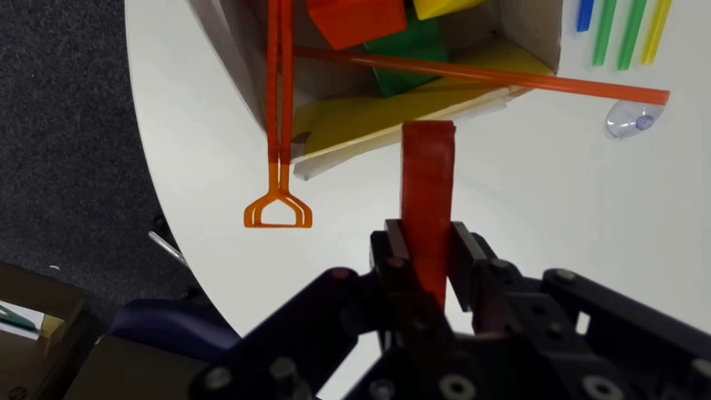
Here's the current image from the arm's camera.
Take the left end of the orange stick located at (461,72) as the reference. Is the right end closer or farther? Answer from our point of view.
closer

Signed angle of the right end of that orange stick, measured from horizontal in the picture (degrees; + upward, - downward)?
-7

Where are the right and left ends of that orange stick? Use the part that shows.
(668,98) and (292,50)

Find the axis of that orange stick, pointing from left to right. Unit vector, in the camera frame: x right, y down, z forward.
x=0.90, y=0.25, z=-0.35

